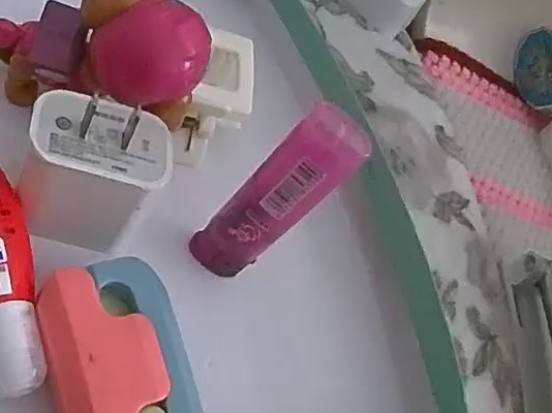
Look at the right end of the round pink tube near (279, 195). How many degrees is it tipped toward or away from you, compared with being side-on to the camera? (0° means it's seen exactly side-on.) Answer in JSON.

{"direction": "toward", "degrees": 46}

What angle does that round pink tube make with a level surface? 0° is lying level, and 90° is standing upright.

87 degrees.

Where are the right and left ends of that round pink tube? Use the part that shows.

(353, 119) and (201, 268)

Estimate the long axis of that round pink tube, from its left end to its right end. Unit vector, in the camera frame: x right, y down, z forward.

[0.53, -0.47, -0.71]

